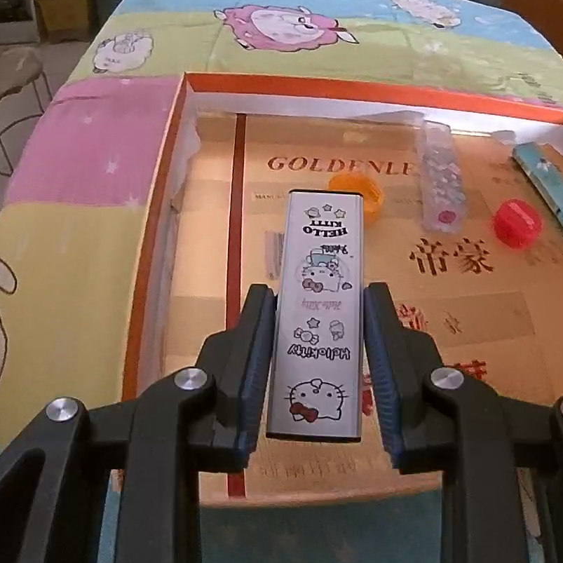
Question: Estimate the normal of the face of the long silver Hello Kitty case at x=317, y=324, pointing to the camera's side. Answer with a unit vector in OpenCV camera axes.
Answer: x=-0.03, y=-0.38, z=-0.92

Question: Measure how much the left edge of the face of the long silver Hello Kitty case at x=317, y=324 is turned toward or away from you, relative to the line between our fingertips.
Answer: 2° toward

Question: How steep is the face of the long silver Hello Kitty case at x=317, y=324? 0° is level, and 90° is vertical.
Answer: 12°

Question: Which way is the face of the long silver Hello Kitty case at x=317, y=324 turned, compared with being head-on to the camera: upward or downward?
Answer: up

